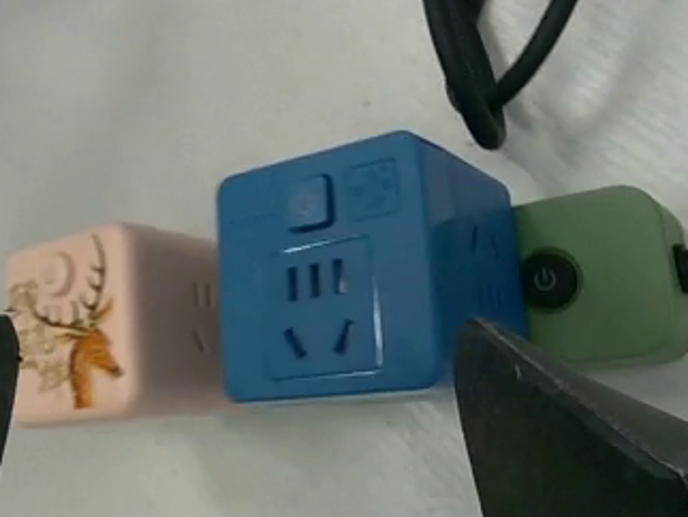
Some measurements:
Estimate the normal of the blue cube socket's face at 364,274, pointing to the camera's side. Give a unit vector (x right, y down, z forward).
[-0.48, -0.13, -0.87]
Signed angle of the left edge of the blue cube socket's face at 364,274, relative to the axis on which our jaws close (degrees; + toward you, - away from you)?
-36
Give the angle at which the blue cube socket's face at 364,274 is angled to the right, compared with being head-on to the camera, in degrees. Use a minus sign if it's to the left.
-28
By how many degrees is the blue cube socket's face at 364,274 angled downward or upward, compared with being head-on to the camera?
Up by 7°
